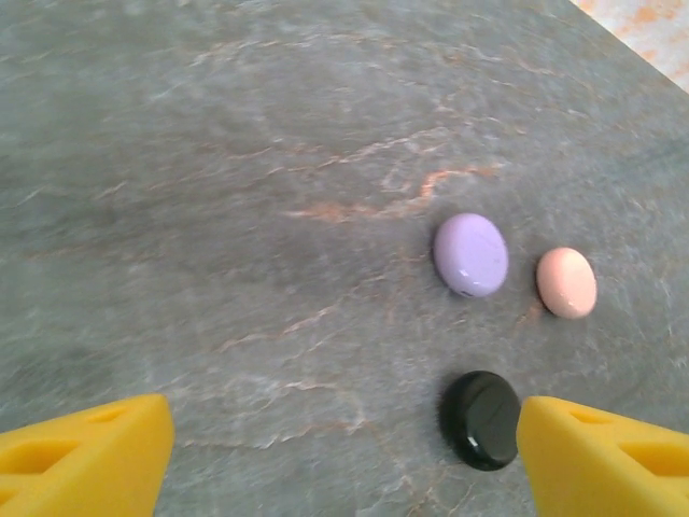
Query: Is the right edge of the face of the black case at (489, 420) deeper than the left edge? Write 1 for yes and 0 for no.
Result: 1
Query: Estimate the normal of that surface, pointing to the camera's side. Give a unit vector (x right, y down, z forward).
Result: (0.49, -0.28, -0.82)
